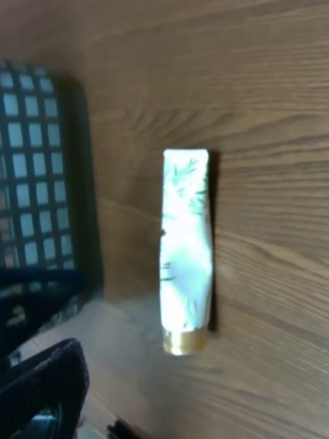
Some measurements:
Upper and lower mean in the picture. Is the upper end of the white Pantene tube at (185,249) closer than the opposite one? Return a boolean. True
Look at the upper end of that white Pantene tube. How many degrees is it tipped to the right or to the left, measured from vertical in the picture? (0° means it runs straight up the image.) 0 deg
